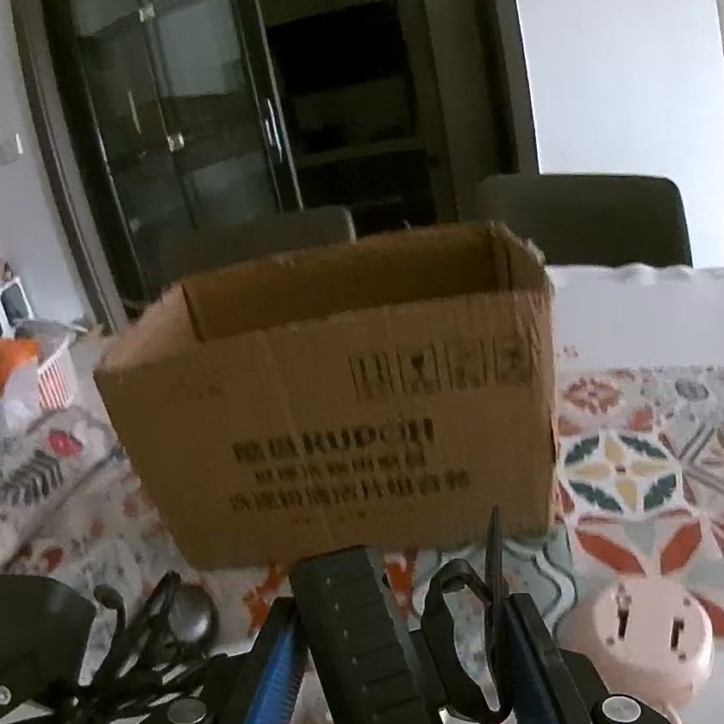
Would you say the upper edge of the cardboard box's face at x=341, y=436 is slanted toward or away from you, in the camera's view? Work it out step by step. Normal (right, down, forward): (-0.03, 0.47, -0.88)
Result: toward
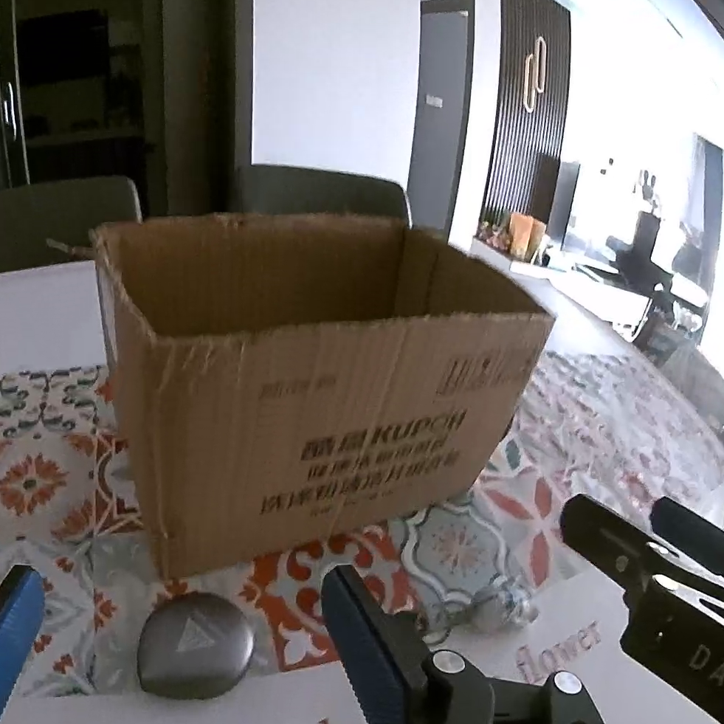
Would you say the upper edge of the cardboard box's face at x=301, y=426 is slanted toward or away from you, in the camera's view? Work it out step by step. Normal (right, down, forward): (0.51, 0.56, -0.65)
Result: toward
